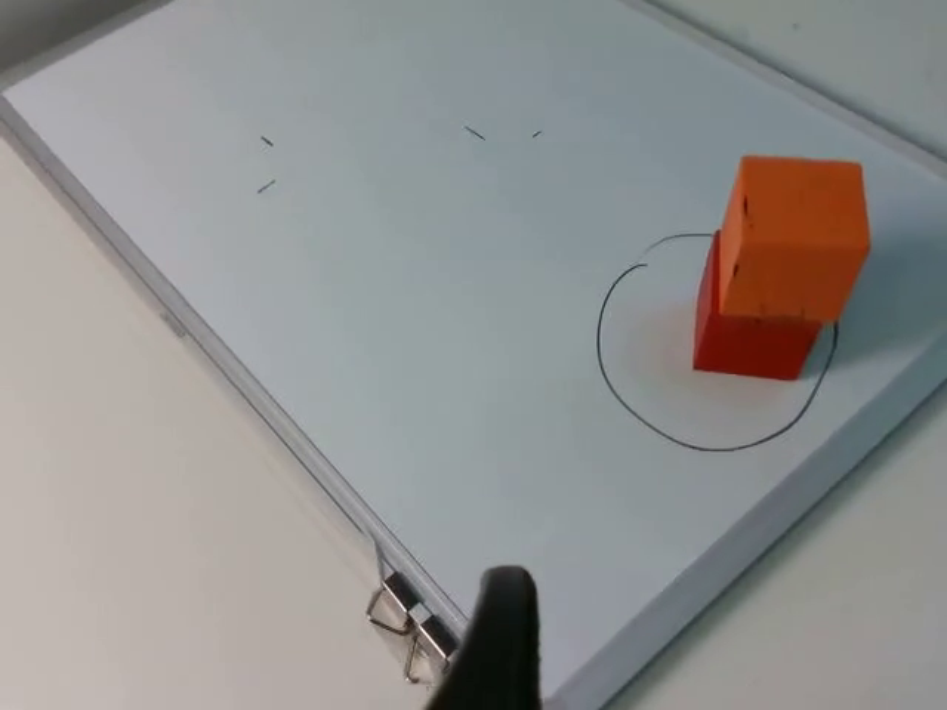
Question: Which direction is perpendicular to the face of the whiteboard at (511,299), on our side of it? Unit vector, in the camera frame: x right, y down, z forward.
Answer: [-0.08, -0.58, -0.81]

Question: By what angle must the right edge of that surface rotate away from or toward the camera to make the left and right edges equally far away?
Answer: turn it 4 degrees away from the camera

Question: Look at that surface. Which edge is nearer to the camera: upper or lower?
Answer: lower

